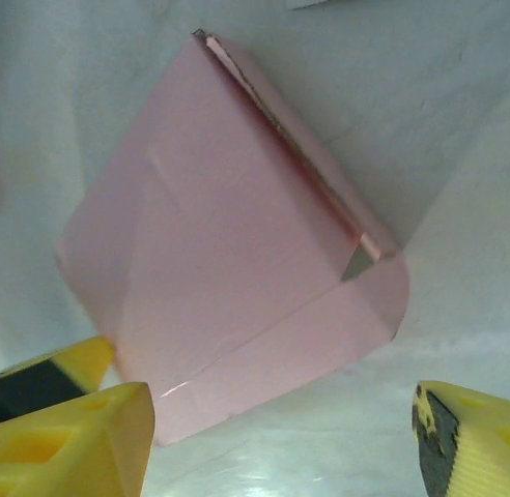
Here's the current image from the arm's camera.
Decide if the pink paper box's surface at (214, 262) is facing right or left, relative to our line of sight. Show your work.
Normal (right, down, forward): [-0.63, 0.16, -0.76]
Result: Left.

